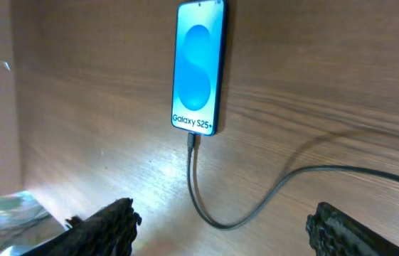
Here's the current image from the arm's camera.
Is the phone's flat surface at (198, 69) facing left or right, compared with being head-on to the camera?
left

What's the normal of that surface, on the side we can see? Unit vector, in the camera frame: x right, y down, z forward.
(-0.65, 0.11, -0.75)

